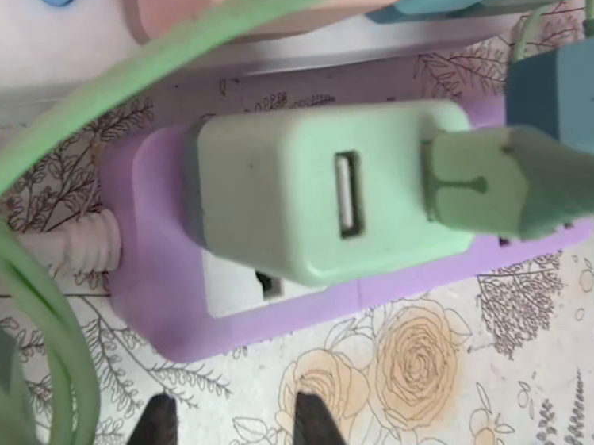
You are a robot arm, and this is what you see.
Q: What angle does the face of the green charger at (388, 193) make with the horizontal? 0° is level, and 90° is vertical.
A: 7 degrees.
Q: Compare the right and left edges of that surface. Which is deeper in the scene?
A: Right.
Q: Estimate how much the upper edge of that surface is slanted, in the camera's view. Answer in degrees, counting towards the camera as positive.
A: 4
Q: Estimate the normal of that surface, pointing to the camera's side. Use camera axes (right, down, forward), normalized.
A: (0.42, 0.11, -0.90)
